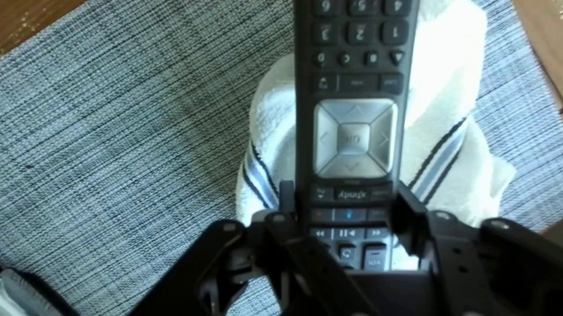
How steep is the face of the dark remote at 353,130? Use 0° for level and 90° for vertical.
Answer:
7°.
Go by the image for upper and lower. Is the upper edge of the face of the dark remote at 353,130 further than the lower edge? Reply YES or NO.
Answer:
NO
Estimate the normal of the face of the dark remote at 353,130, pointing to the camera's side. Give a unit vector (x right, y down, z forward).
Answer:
[0.00, 0.28, -0.96]
